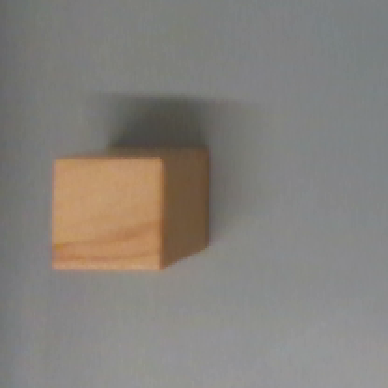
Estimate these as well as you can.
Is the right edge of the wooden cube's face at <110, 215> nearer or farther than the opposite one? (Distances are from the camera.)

nearer

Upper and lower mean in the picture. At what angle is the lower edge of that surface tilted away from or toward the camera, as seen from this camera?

away by 9 deg

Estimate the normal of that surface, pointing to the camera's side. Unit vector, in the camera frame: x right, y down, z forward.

x=-0.38, y=0.13, z=-0.92

